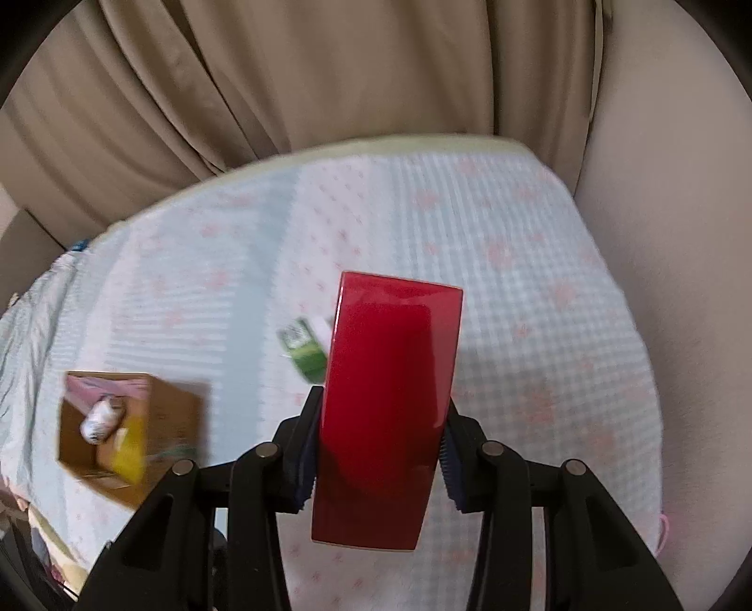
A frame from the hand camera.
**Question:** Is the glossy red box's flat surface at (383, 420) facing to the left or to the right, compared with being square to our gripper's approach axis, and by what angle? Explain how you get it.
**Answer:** Normal (right, down, forward): [0.04, -0.14, -0.99]
Fingers: [0.00, -0.23, 0.97]
Result: to the right by 3°

